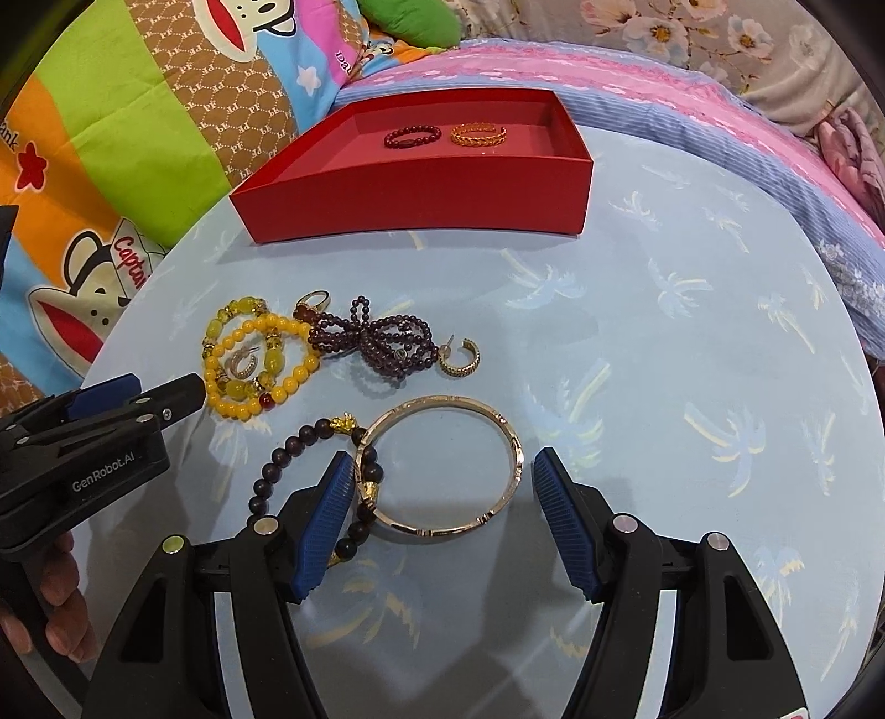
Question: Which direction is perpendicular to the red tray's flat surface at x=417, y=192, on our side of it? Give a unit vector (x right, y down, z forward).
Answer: [-0.16, 0.84, -0.51]

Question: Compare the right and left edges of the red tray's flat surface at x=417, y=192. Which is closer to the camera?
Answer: The right edge.

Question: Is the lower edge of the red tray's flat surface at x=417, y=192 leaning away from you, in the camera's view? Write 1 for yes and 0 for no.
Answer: 1

